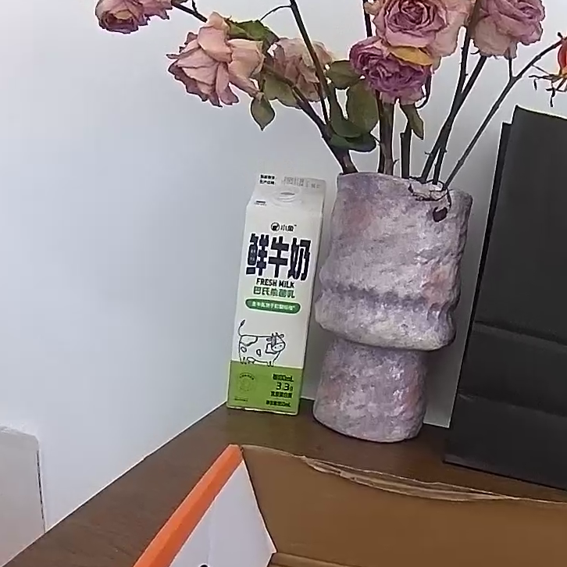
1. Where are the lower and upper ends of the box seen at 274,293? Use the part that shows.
262,411 and 289,175
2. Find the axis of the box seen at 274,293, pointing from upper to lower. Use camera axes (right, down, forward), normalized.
x=-0.11, y=0.99, z=0.09
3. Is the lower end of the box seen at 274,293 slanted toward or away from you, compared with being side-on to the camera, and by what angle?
6 degrees away from me
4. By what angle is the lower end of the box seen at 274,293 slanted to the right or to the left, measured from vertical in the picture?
6 degrees to the left
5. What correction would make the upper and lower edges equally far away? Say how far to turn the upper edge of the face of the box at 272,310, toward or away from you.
Turn it 8 degrees away from me
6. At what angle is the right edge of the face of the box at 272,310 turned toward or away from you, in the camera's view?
5 degrees toward me
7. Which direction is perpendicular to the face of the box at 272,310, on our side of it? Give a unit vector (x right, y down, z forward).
x=-0.08, y=0.09, z=-0.99
